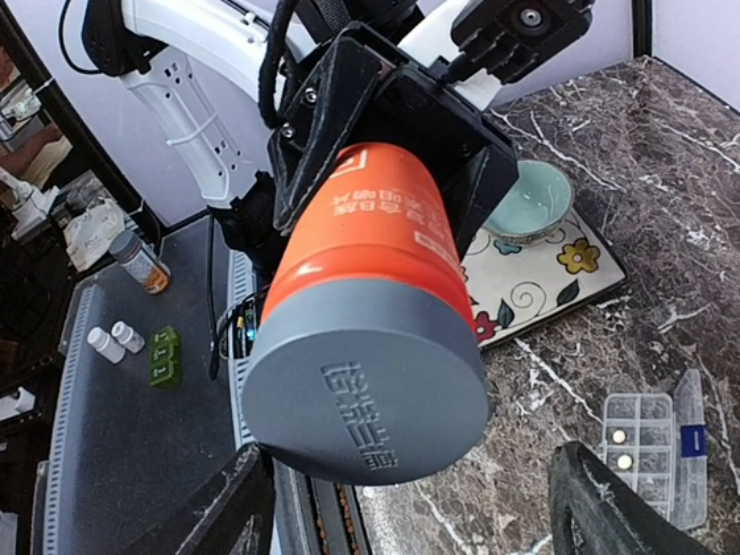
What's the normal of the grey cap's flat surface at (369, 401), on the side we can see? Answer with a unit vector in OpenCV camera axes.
[-0.02, 0.52, -0.85]

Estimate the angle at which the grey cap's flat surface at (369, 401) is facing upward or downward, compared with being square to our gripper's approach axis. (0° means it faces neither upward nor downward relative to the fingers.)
1° downward

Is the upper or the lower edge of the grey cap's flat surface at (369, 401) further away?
the lower edge

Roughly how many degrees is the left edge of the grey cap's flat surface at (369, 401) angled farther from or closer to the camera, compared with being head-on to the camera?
1° farther from the camera

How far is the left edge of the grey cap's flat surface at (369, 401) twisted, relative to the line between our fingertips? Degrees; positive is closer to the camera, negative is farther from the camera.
3

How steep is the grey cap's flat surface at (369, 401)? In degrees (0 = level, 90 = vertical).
71°

